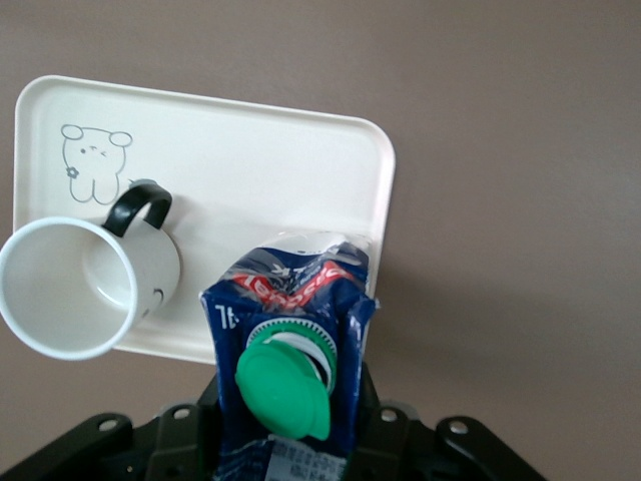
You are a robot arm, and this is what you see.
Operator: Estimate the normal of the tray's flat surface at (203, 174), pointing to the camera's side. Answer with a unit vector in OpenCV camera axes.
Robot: [-0.04, 0.12, -0.99]
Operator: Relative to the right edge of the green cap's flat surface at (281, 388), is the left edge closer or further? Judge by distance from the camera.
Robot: further
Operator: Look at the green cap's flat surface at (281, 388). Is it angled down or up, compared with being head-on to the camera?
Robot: down
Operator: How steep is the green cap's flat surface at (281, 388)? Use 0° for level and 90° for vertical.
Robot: 16°
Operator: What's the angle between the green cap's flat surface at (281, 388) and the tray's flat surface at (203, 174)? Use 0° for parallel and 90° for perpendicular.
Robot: 16°
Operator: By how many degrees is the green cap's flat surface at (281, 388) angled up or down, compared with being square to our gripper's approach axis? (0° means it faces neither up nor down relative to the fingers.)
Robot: down by 4°
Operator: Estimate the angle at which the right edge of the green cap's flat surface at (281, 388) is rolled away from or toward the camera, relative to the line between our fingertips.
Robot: toward the camera by 18°
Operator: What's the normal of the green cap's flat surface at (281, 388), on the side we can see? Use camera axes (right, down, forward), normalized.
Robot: [-0.31, 0.18, -0.93]
